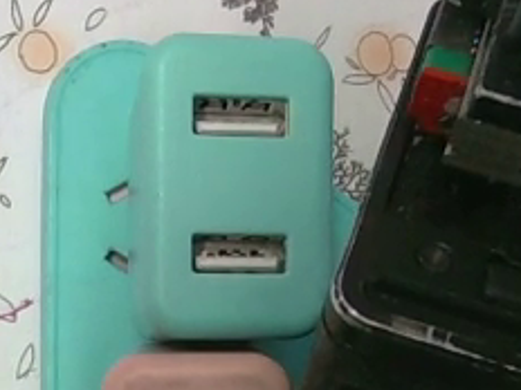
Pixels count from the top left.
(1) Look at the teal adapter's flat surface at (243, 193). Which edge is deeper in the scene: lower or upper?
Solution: Upper.
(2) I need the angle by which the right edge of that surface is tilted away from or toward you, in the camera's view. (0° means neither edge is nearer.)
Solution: 7 degrees away.
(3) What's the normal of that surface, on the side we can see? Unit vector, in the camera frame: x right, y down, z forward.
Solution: (0.14, -0.19, -0.97)
